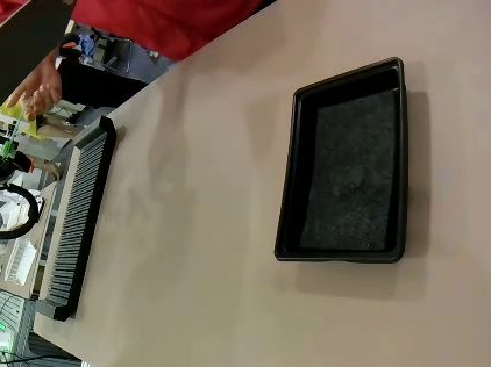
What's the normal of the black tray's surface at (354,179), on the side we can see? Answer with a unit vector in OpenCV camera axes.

(-0.73, -0.35, -0.59)

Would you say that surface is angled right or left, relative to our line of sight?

left

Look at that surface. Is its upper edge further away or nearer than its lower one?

further away

